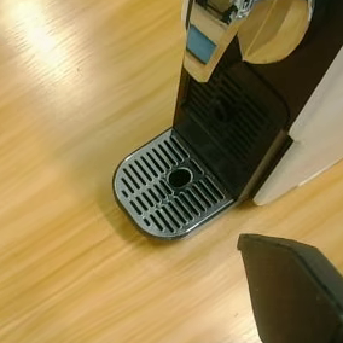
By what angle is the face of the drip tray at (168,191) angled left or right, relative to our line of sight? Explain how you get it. Normal (right, down, forward): (0.10, -0.49, -0.86)
Result: Right by 6°.
